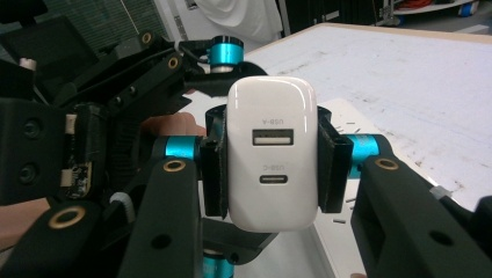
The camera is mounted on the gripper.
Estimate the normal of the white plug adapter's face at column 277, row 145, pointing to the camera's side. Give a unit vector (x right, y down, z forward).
(-0.02, 0.04, -1.00)

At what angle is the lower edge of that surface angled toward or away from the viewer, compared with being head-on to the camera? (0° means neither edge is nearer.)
Away by 4 degrees

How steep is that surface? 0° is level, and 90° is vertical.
58 degrees

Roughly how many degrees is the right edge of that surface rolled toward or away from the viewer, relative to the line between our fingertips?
Toward by 2 degrees

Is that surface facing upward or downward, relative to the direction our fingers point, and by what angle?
Up by 16 degrees

